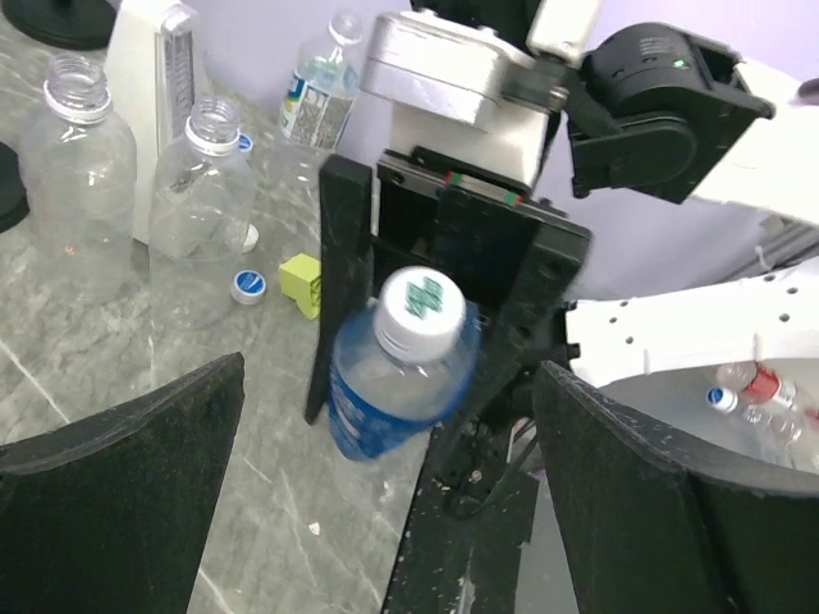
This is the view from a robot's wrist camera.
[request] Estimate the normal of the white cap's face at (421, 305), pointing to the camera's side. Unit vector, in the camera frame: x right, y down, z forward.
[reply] [0.16, -0.55, -0.82]
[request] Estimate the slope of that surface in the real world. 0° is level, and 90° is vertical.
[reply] 16 deg.
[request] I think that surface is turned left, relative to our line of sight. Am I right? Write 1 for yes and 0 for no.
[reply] 0
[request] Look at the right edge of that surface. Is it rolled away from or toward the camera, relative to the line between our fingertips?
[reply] Away.
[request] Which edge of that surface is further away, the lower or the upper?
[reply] Upper.
